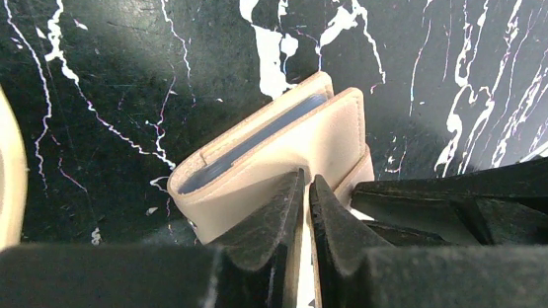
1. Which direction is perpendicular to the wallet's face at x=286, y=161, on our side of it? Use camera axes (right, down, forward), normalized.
(0.58, 0.48, -0.66)
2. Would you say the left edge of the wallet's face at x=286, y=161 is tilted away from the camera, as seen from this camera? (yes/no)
No.
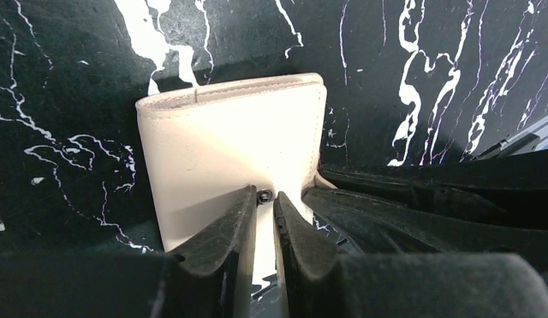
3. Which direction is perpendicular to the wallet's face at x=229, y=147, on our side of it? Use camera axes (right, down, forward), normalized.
(0.42, 0.50, -0.75)
